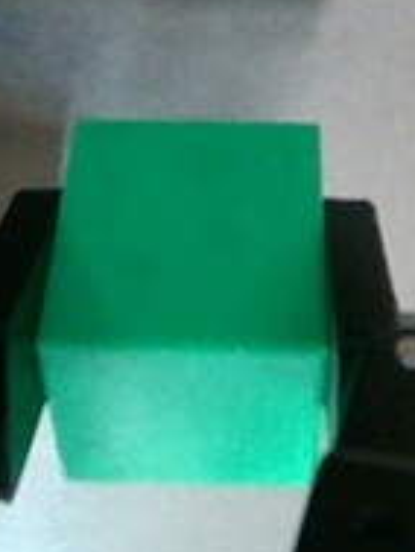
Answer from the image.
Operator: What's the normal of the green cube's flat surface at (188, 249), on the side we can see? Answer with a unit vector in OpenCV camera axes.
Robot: [0.02, -0.49, -0.87]
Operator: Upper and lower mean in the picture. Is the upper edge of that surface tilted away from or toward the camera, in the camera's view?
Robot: away
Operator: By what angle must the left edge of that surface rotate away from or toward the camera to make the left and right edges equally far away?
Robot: turn it 1 degree away from the camera
